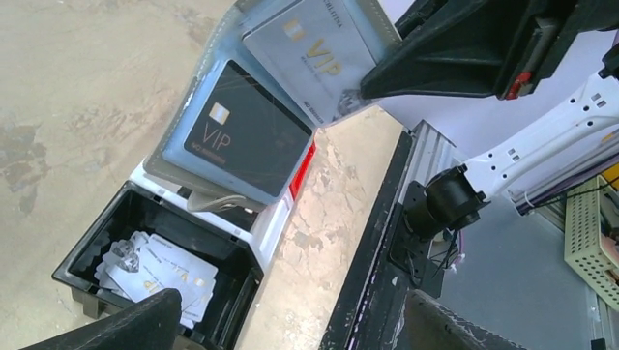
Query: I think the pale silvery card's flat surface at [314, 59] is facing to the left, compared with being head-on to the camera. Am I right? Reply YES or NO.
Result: NO
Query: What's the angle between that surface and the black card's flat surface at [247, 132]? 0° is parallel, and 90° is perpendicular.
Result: 40 deg.
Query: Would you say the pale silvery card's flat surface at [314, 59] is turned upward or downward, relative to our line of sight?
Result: Down.
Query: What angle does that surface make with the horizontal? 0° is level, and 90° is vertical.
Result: 86 deg.
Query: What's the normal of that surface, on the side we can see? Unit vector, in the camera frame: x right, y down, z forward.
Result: [0.18, 0.78, -0.60]
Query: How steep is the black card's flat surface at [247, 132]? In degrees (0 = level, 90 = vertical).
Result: 53 deg.
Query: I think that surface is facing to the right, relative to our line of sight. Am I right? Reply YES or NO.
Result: YES
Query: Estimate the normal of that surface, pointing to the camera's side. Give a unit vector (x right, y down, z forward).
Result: [0.68, 0.31, -0.67]
